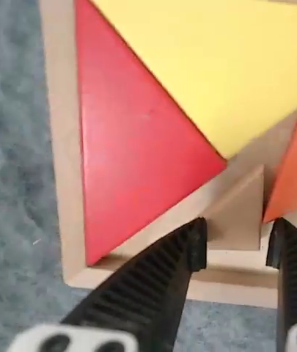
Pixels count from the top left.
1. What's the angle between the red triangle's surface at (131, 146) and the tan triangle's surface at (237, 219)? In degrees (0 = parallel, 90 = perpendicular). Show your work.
Normal (right, down, forward): x=-0.22, y=0.38, z=-0.90
Other normal: x=-0.30, y=0.38, z=-0.88
Result: 5°
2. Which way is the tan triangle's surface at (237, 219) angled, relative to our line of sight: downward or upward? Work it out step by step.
Normal (right, down, forward): x=-0.30, y=0.38, z=-0.88
Result: Downward
